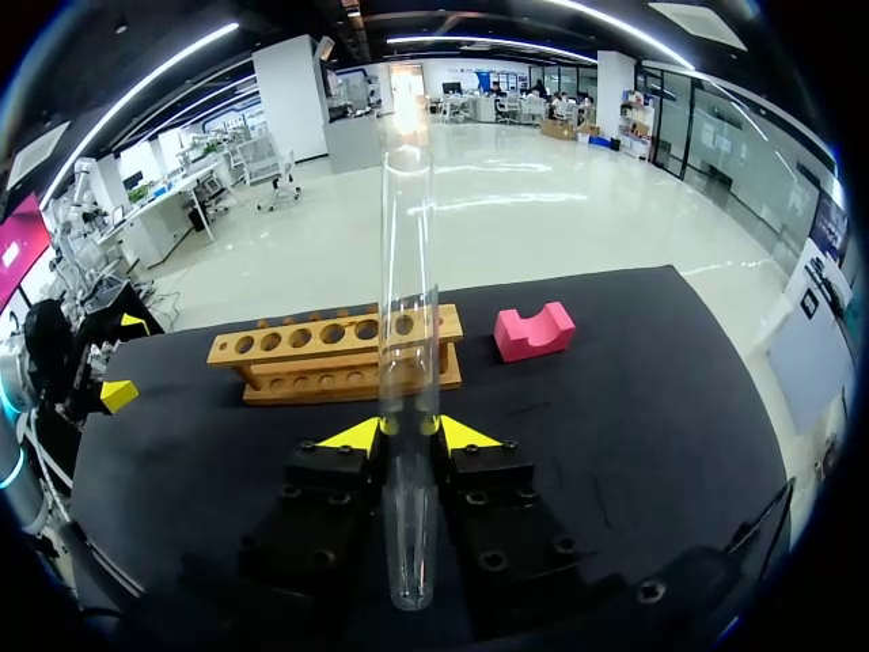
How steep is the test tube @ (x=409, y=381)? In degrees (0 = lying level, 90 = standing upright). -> 34 deg
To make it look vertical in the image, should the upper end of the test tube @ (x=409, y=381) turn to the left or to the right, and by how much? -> 0 deg
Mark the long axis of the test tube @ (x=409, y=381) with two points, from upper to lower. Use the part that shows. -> (x=410, y=145) and (x=412, y=610)
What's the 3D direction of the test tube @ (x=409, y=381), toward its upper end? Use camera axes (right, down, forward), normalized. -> x=-0.01, y=-0.99, z=0.14
